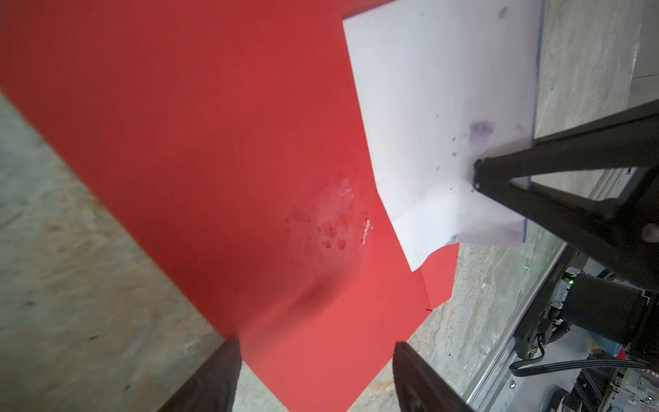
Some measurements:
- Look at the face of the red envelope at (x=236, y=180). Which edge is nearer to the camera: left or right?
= Left
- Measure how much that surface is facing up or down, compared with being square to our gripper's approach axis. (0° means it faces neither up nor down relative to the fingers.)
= 11° up
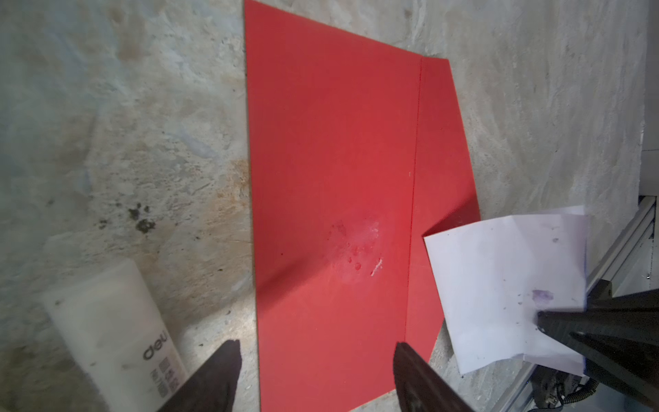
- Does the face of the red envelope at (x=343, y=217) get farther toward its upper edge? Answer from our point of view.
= No
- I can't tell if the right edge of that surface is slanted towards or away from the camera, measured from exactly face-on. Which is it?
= Away
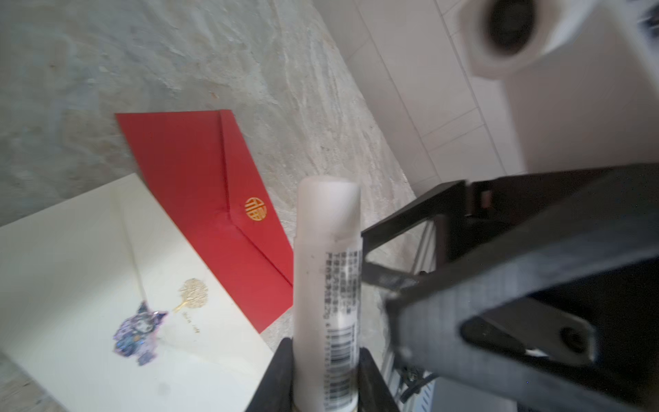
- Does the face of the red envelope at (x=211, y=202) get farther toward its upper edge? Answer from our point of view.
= Yes
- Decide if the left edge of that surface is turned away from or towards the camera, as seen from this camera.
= Towards
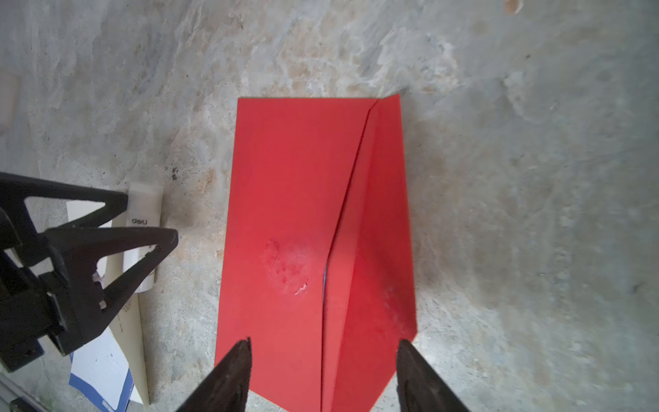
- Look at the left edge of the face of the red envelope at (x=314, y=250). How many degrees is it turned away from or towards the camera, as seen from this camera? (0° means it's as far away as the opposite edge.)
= 23° away
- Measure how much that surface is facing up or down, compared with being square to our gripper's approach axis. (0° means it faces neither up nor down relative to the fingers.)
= 23° up
